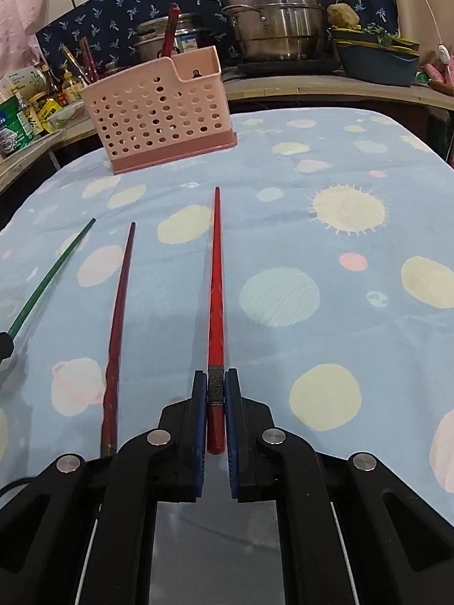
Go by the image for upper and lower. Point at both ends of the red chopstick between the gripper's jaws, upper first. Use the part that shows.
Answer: column 217, row 187 and column 215, row 454
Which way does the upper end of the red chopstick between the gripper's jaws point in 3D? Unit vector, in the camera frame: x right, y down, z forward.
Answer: (-0.02, -0.66, 0.75)
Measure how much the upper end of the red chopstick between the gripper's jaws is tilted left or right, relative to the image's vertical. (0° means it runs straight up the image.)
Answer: 0 degrees
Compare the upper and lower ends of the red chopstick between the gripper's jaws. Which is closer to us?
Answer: the lower end
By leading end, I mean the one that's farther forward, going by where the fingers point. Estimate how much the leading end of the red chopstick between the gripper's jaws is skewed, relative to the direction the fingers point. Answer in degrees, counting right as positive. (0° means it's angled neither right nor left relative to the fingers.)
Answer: 0
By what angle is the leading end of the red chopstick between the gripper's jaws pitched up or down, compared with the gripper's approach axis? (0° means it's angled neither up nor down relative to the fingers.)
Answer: up by 28 degrees
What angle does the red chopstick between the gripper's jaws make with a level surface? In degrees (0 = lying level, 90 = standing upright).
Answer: 9 degrees
